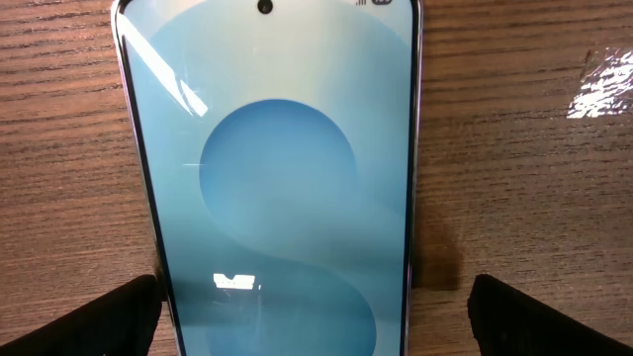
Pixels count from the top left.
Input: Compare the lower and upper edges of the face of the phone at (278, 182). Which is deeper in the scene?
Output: lower
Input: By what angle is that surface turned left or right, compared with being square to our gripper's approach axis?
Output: right by 2°
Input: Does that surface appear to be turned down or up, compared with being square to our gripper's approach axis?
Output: up
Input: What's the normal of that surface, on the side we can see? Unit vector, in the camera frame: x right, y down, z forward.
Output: x=0.03, y=0.27, z=-0.96
